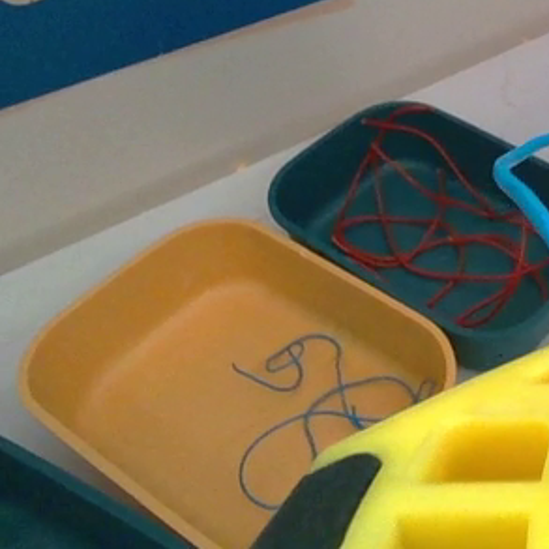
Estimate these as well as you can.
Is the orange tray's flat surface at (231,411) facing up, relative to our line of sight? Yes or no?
Yes.
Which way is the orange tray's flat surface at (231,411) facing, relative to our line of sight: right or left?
Left.
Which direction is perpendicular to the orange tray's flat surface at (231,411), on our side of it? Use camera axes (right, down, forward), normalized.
(-0.20, -0.62, -0.76)
